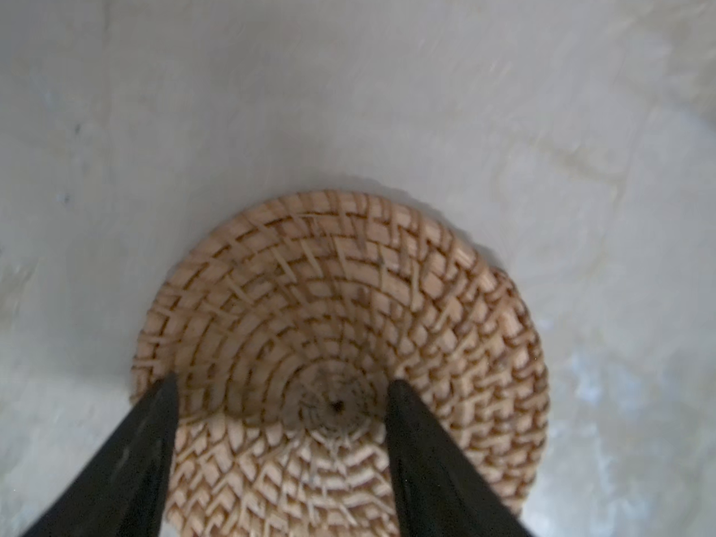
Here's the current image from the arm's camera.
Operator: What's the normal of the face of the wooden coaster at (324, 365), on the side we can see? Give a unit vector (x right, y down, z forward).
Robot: [0.15, 0.23, -0.96]
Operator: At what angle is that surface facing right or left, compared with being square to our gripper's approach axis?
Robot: 2 degrees left
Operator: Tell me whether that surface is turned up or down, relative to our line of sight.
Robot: Down
